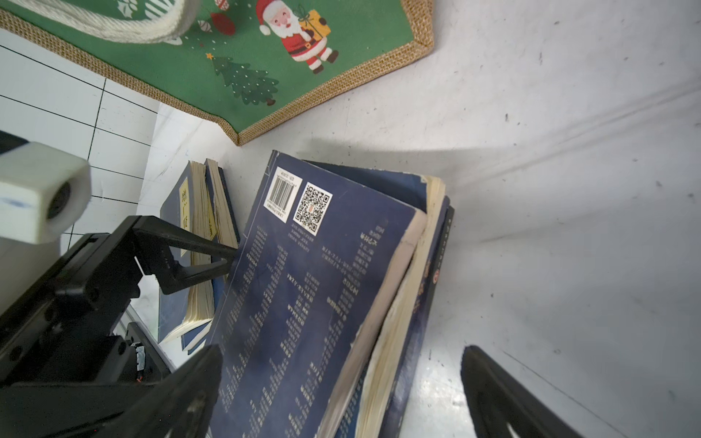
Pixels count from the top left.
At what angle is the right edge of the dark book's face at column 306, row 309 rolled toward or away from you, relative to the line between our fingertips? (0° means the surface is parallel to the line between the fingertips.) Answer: Toward me by 41 deg.
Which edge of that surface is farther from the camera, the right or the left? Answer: The left edge.
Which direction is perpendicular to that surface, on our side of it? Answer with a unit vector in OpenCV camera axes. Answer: x=-0.62, y=-0.17, z=-0.76
